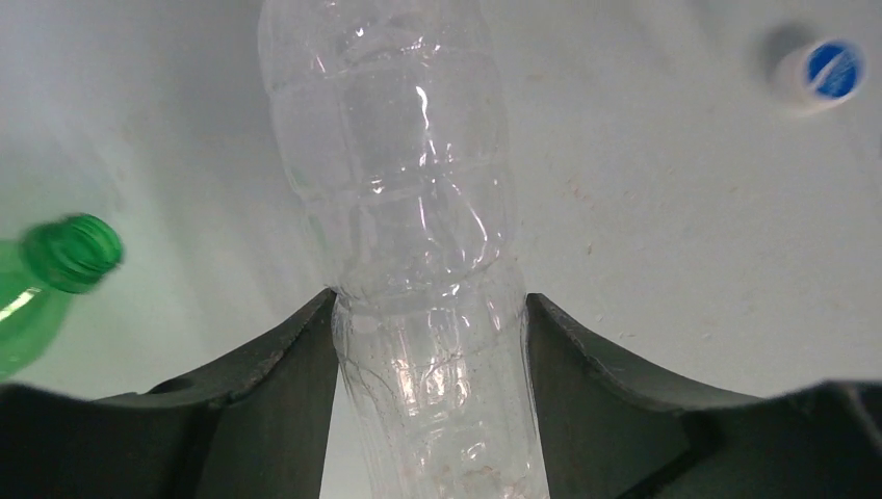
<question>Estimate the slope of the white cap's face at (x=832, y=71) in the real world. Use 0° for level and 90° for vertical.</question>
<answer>1 deg.</answer>
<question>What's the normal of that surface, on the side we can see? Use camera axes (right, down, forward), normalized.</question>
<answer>(-0.01, 0.05, -1.00)</answer>
